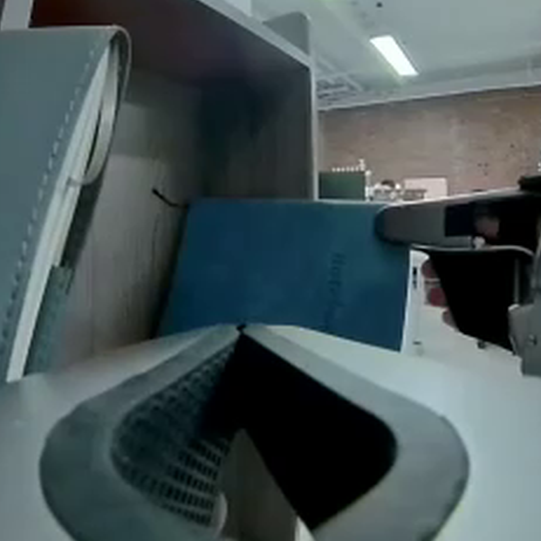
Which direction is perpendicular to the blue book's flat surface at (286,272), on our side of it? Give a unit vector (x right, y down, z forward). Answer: (-0.48, -0.12, -0.87)
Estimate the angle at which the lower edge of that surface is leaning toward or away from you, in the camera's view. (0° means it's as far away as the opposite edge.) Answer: Toward by 7 degrees.
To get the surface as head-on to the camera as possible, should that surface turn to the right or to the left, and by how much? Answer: Turn it right by 26 degrees.
